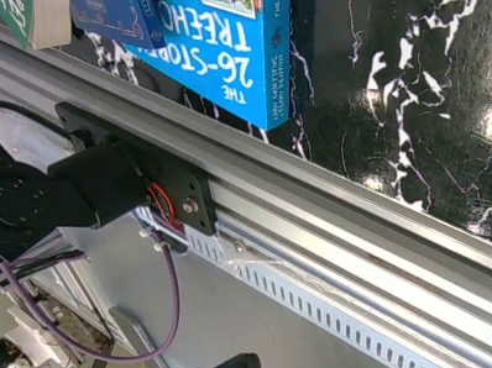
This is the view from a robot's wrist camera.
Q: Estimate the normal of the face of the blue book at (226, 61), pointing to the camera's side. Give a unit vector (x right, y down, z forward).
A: (-0.70, 0.47, -0.54)
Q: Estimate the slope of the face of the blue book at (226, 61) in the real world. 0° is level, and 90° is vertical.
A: 1°
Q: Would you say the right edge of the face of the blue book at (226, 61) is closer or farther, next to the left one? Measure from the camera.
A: Closer
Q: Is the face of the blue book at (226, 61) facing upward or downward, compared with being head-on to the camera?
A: Down
